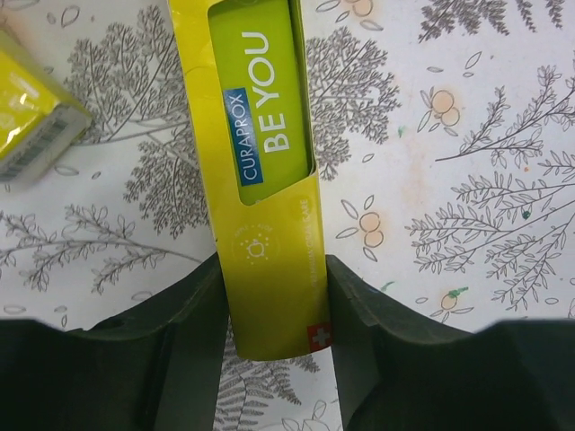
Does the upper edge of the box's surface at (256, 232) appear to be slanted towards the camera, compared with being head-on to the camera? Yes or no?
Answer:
Yes.
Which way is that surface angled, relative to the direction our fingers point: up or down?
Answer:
Up.
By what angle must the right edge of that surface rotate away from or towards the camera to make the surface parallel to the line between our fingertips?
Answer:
Turn it 5 degrees towards the camera.
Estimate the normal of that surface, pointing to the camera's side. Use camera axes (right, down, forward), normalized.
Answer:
(0.10, 0.19, -0.98)
